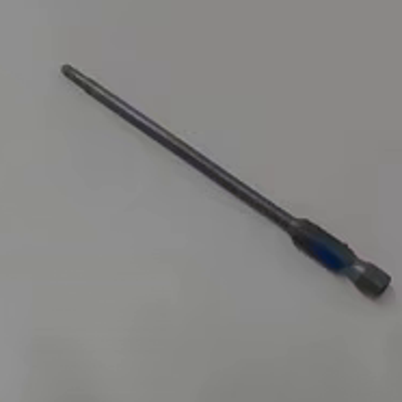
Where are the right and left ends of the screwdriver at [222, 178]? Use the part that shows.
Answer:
[386, 290] and [62, 67]
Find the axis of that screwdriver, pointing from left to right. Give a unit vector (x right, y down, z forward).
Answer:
(0.80, 0.56, -0.23)
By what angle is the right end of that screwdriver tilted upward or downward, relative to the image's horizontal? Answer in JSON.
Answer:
{"direction": "down", "degrees": 34}
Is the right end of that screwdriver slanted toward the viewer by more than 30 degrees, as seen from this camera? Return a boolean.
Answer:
false
